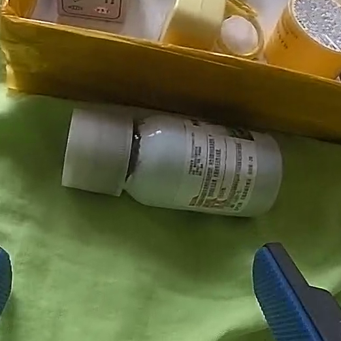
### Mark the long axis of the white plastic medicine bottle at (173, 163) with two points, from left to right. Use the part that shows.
(66, 144) and (280, 181)

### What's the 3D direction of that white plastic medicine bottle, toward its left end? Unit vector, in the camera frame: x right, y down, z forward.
[-0.97, -0.17, -0.16]

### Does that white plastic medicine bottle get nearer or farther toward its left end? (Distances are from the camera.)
Nearer.

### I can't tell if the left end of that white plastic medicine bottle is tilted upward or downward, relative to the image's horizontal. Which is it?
Up.

